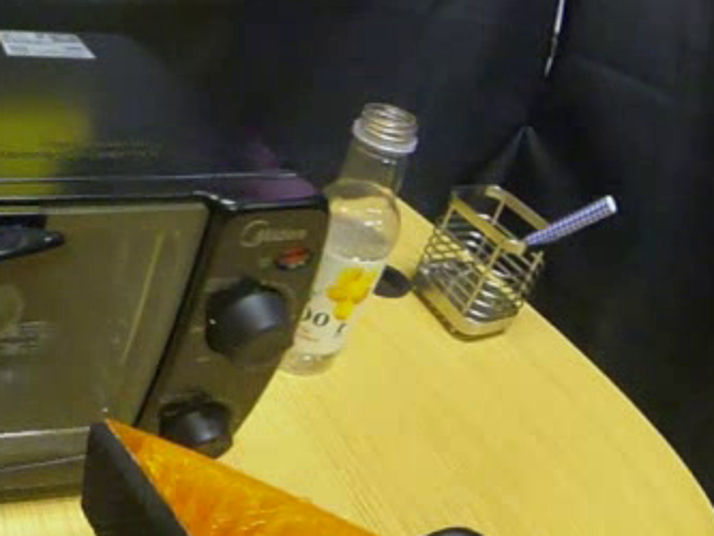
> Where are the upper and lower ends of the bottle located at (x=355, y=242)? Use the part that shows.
(x=390, y=105) and (x=305, y=376)
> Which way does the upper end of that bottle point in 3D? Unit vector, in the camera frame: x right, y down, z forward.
[0.27, -0.92, -0.28]
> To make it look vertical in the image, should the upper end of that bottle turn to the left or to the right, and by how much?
turn it left by 17°
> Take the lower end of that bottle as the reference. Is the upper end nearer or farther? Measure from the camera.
nearer
